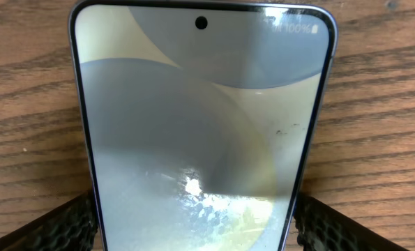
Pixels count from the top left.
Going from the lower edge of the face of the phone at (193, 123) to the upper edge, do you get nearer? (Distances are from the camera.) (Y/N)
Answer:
Y
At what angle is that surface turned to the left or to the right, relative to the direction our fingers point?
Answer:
Left by 1°
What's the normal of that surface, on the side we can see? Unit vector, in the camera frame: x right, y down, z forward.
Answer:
x=0.02, y=0.36, z=-0.93
